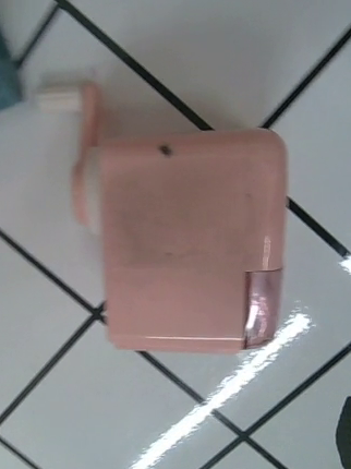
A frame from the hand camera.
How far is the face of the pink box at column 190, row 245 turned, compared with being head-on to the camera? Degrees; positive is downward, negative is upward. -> 11
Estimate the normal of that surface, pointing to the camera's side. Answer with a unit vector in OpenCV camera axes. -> [-0.02, 0.16, -0.99]
